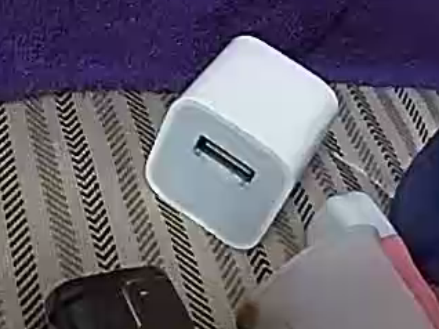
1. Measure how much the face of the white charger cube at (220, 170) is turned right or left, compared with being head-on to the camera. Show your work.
Normal (right, down, forward): (-0.39, 0.49, -0.78)
Result: Left by 26°.
